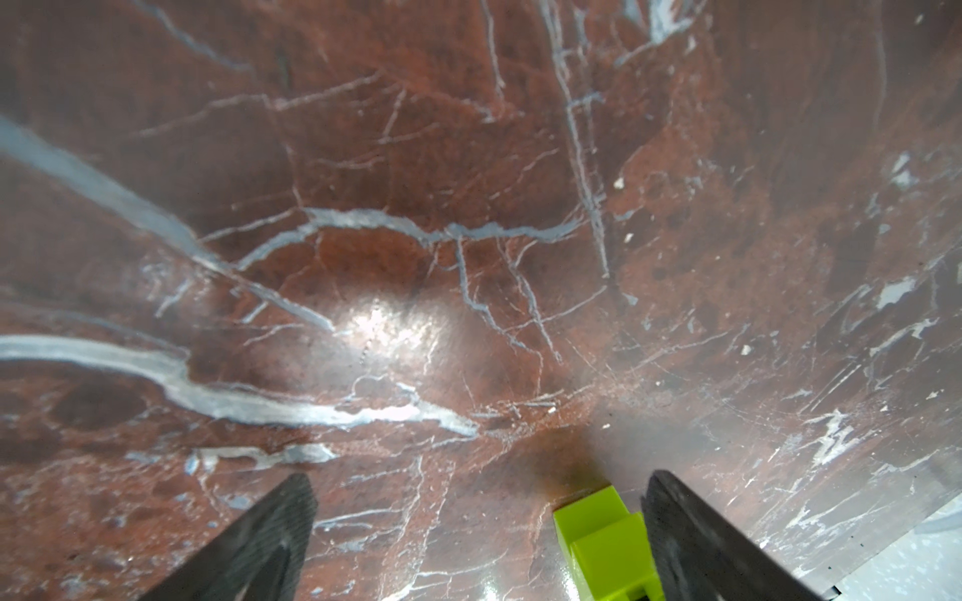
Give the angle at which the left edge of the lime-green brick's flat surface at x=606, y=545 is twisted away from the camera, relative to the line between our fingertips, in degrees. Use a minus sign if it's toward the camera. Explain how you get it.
Normal (right, down, forward): [-0.31, -0.69, -0.65]
Line between the fingertips: [1.00, 0.00, 0.00]
Result: 18

